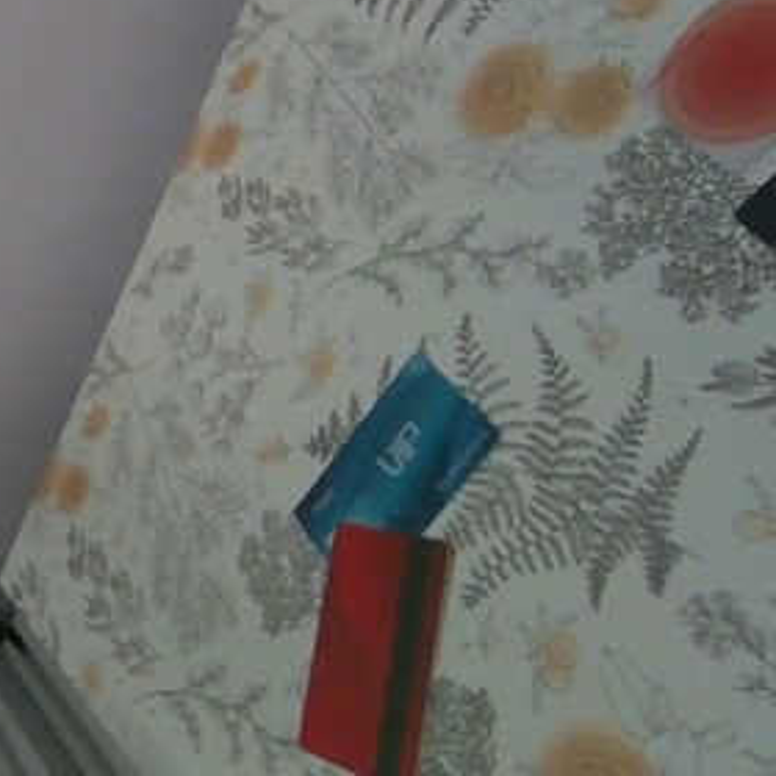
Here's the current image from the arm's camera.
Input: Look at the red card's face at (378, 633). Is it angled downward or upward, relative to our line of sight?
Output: upward
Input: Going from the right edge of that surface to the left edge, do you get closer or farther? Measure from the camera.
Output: farther
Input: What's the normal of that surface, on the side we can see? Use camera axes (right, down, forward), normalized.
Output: [-0.72, -0.28, -0.63]
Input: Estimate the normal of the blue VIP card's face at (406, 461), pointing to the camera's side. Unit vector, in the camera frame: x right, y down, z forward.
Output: [-0.73, -0.28, -0.63]
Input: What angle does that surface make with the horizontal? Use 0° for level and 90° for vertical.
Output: 0°
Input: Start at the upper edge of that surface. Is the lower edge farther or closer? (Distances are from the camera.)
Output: closer
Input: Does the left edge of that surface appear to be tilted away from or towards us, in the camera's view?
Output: away from us
